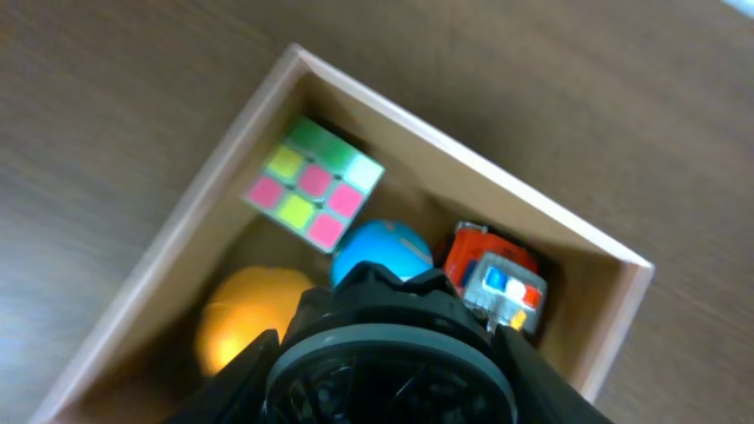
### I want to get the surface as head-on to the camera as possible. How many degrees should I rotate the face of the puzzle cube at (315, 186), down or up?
turn it 8 degrees down

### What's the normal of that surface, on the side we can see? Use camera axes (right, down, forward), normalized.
x=0.19, y=-0.08, z=-0.98

